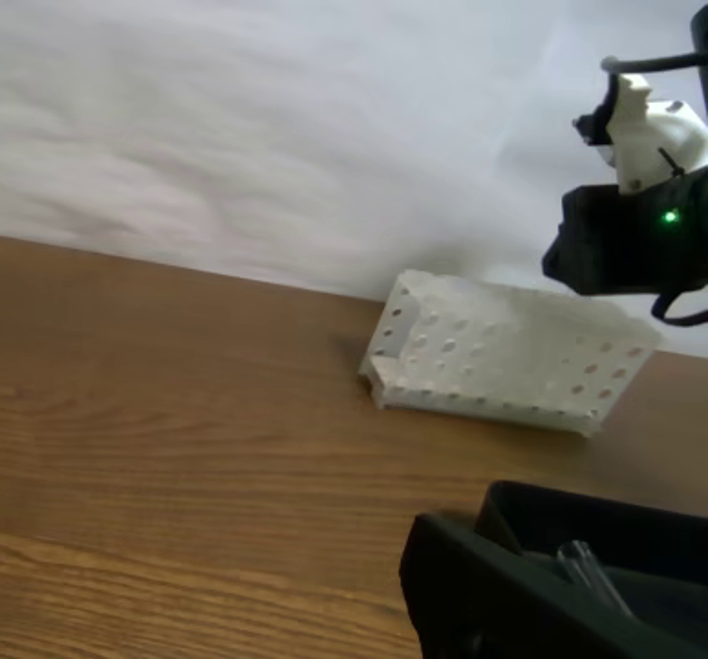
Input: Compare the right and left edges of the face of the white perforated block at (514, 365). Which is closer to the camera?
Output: The left edge
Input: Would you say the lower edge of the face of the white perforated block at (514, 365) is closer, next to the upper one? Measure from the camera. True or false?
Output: False
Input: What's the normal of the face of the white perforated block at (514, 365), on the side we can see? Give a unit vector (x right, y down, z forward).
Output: x=0.26, y=0.46, z=-0.85
